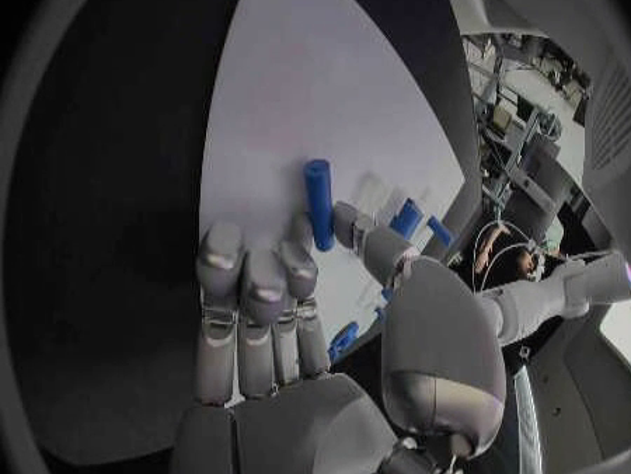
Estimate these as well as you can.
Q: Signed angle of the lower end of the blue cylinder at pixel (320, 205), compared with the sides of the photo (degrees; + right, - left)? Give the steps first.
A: Ends: lower (324, 250); upper (316, 159)
Result: 5
